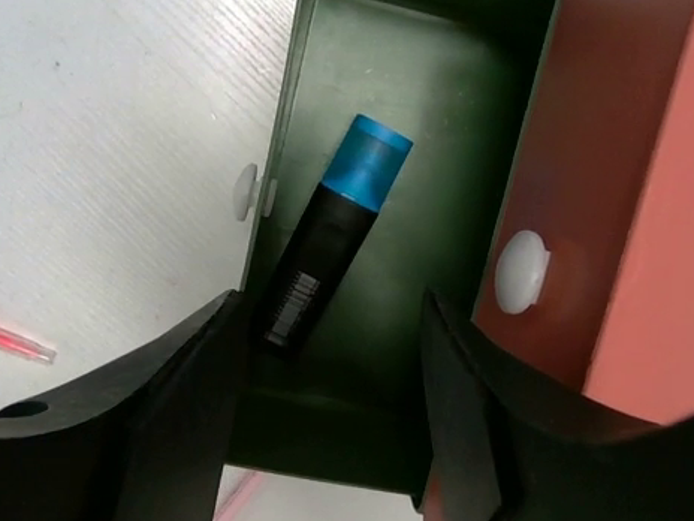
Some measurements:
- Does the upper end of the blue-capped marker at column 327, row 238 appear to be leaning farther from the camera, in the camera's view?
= No
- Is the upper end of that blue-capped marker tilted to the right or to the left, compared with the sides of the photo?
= Right
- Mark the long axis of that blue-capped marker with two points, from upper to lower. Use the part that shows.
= column 387, row 127 and column 267, row 350
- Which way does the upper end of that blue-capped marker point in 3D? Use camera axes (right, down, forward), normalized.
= [0.47, -0.86, -0.19]
